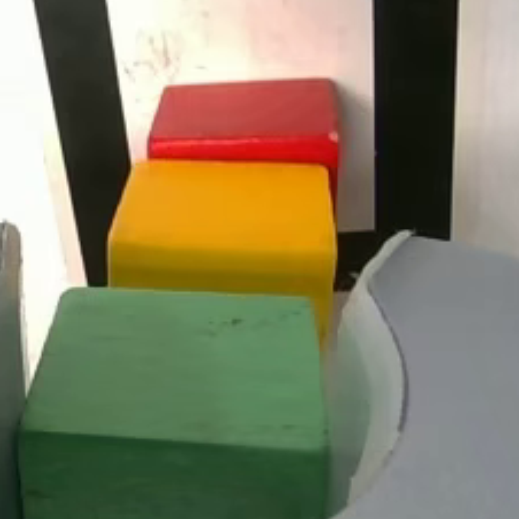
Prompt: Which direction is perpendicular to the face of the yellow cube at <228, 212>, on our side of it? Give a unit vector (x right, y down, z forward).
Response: [0.06, -0.86, -0.50]

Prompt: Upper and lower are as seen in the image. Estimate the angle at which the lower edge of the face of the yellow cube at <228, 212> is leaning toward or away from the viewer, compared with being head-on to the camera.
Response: 63 deg toward

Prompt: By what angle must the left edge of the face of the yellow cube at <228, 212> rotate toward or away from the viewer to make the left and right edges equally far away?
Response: Turn it 5 deg away from the viewer

